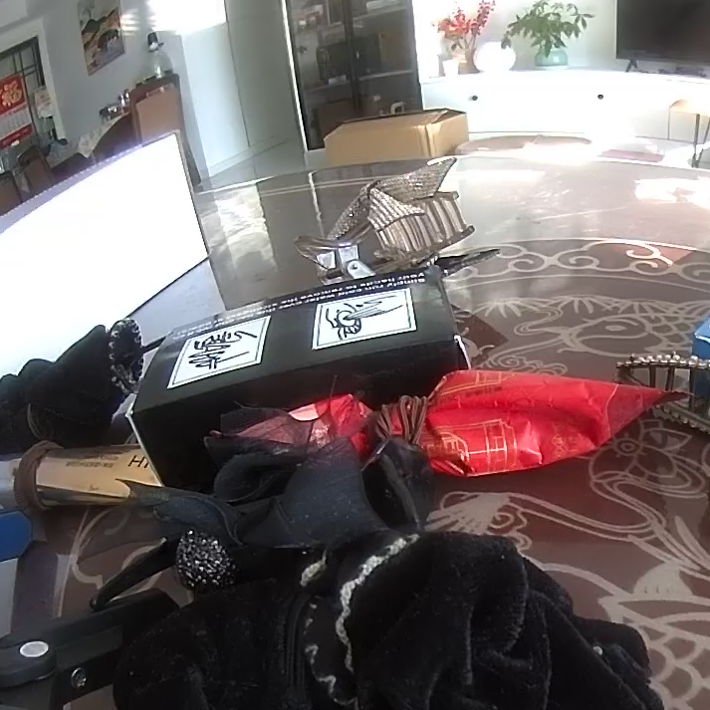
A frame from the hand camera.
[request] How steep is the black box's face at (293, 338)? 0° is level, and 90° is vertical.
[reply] 10°
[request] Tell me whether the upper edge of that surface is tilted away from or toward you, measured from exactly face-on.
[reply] away
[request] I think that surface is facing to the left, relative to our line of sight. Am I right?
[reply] yes
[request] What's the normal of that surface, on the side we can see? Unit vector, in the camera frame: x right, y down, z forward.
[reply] x=-0.16, y=-0.81, z=-0.56
